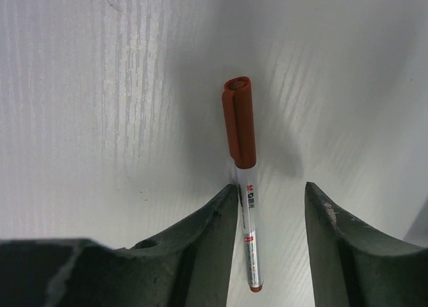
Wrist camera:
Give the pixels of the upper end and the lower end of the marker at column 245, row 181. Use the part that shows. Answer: column 235, row 77 and column 257, row 292
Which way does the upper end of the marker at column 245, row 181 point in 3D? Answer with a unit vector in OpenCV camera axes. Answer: (-0.14, -0.84, -0.53)
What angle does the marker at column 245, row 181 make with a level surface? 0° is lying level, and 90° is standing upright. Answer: 3°
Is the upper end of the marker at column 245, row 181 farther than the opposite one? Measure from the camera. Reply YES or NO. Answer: NO
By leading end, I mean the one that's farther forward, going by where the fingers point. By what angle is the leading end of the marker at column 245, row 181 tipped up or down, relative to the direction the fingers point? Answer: up by 73°
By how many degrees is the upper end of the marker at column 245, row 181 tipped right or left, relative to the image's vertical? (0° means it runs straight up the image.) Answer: left by 6°
